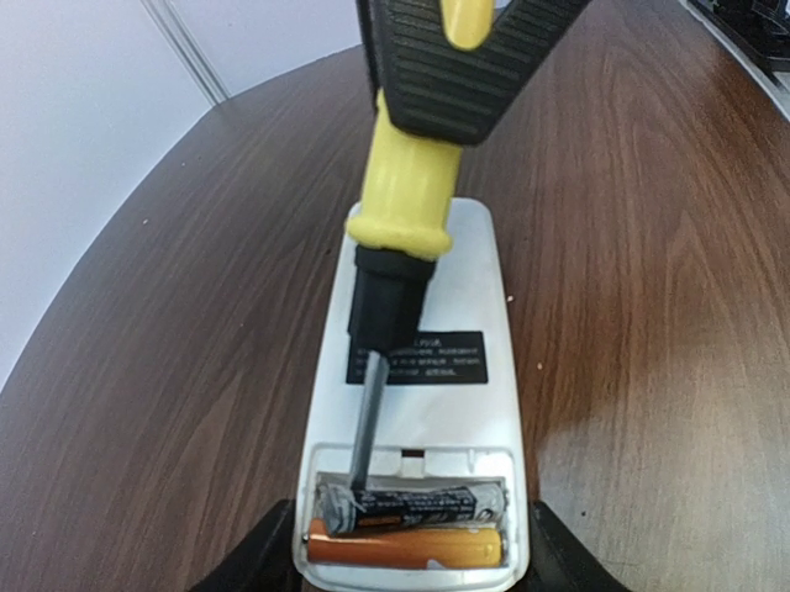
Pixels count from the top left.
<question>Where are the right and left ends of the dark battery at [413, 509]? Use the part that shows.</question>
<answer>[505, 498] and [320, 513]</answer>
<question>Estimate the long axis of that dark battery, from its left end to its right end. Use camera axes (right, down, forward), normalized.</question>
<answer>(0.99, -0.01, 0.12)</answer>
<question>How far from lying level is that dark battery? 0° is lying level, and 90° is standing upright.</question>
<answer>27°.</answer>
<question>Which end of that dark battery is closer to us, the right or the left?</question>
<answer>Left.</answer>
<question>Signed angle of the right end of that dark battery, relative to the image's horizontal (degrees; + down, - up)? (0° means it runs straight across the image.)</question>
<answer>-5</answer>
